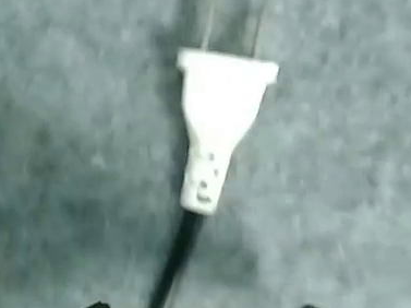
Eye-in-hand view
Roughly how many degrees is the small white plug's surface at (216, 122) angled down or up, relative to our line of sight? 0 deg
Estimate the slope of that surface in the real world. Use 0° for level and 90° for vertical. 3 deg
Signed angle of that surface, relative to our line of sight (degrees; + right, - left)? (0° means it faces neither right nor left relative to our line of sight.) 4
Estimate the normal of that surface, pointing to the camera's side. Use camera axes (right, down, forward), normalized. [0.06, 0.05, -1.00]
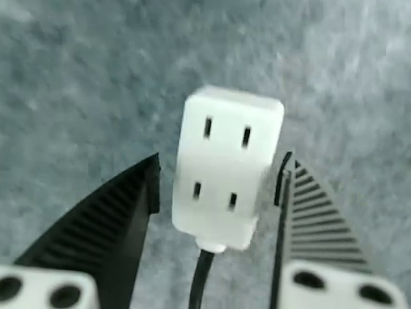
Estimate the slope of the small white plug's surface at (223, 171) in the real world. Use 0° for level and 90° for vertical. 10 deg
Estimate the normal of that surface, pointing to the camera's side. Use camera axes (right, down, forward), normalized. [-0.15, 0.37, -0.92]
